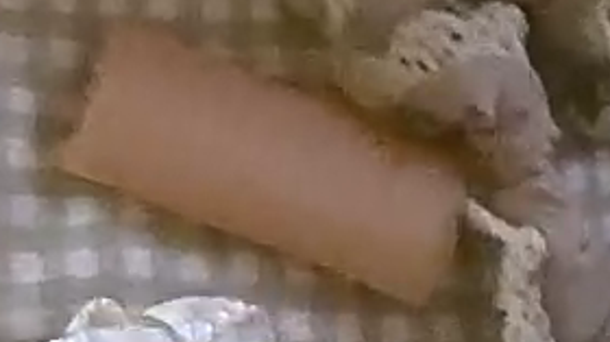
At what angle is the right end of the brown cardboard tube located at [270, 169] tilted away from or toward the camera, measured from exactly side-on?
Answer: Away by 3°
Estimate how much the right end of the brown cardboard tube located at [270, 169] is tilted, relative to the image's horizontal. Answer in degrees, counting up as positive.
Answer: -23
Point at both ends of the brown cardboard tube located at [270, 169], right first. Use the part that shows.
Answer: [457, 249] and [83, 91]
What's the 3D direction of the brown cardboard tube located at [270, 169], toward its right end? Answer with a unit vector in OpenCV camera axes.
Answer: (0.92, 0.39, 0.08)
